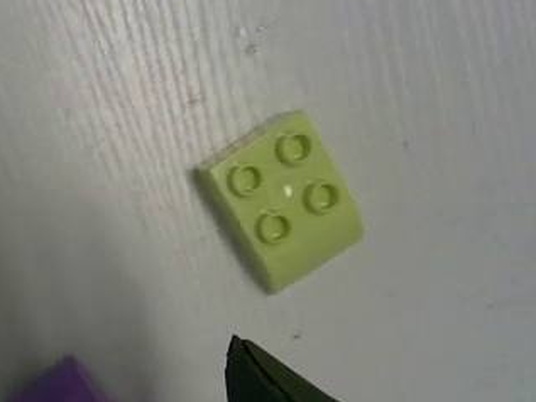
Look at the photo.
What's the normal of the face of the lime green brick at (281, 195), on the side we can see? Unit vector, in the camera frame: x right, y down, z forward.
[0.30, 0.08, -0.95]
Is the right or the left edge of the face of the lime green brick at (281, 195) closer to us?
The left edge.
